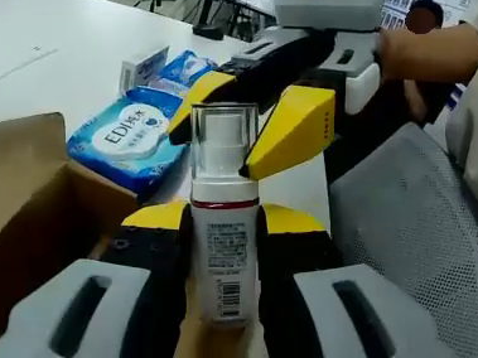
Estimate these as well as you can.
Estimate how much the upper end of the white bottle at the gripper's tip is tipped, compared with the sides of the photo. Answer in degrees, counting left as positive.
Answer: 2
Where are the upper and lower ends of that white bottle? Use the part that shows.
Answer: [221, 104] and [228, 326]
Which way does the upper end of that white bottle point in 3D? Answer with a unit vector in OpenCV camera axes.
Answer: [-0.04, -1.00, -0.07]
